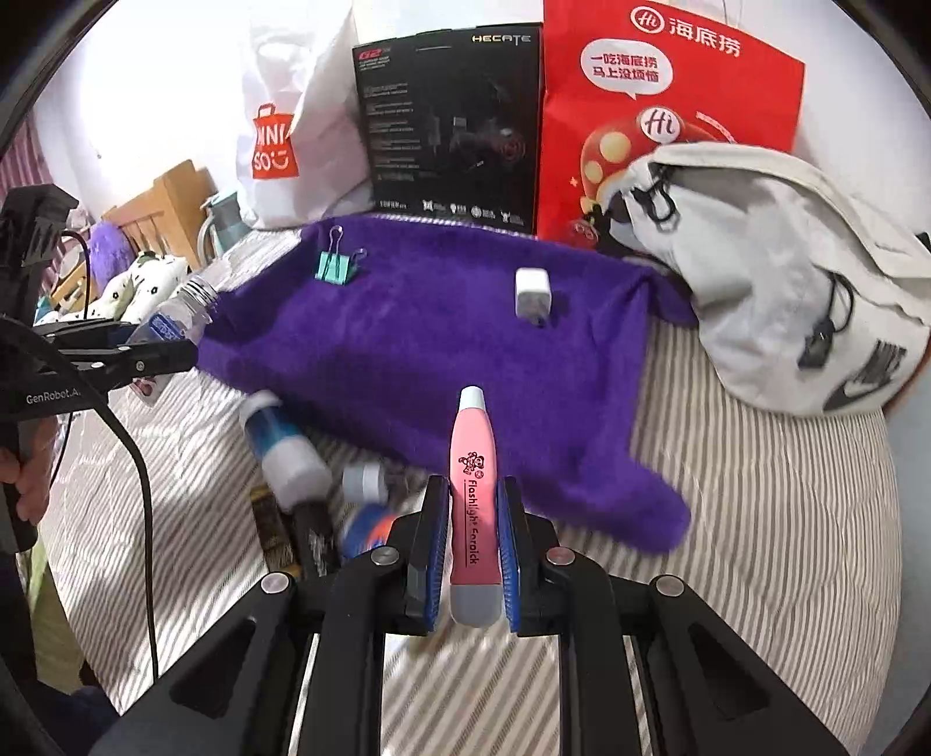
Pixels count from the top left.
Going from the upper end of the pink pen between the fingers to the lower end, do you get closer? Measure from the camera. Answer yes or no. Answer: yes
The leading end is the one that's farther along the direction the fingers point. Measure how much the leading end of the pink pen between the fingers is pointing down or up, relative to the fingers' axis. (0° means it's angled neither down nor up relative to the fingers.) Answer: up by 42°
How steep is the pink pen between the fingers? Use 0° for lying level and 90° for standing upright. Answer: 4°
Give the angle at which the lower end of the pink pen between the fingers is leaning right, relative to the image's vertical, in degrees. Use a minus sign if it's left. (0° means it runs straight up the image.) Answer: 1
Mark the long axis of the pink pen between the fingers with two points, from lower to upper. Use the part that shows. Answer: (477, 627) and (471, 386)
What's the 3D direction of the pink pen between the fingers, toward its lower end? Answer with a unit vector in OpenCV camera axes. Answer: x=0.01, y=0.81, z=-0.59
